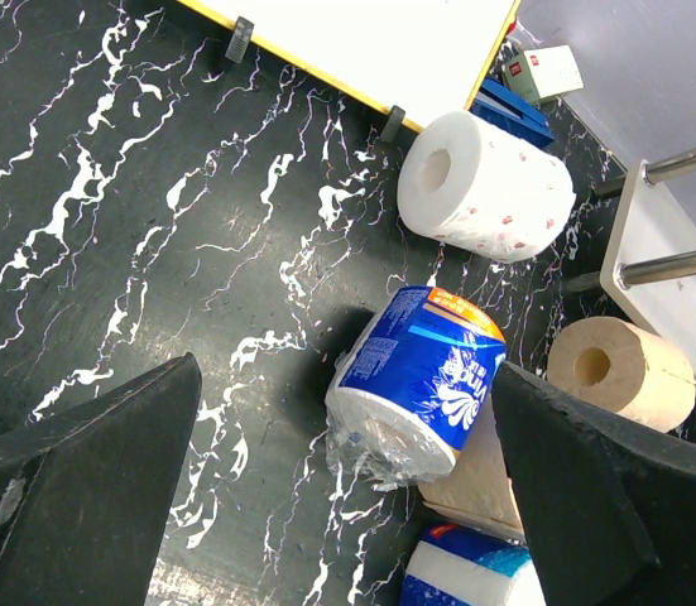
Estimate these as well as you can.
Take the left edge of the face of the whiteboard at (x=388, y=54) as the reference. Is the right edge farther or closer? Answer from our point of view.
farther
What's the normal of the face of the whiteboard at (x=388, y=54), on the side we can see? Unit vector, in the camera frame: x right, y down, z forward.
(0.41, 0.35, -0.84)
